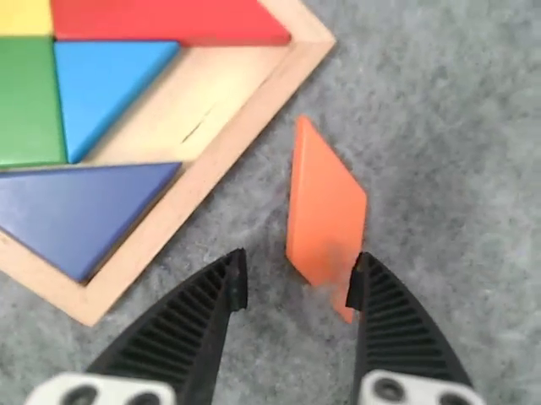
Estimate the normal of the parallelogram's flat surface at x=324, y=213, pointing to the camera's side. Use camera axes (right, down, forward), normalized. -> x=0.22, y=0.14, z=-0.97
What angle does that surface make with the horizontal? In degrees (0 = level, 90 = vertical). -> 5 degrees
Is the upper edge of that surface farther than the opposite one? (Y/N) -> N
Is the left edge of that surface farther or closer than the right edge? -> closer
